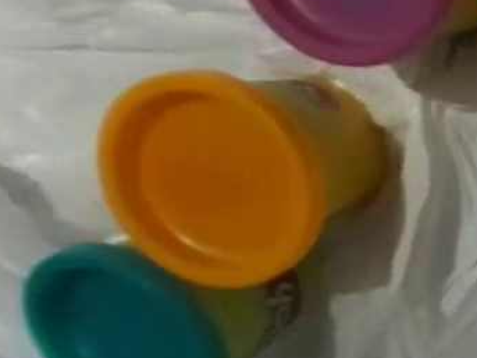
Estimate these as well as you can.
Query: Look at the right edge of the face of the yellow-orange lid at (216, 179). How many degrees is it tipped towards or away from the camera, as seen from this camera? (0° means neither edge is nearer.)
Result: 34 degrees towards the camera
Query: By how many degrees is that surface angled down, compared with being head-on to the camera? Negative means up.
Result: 13
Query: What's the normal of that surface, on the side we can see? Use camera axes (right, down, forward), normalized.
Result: x=-0.54, y=0.18, z=-0.82
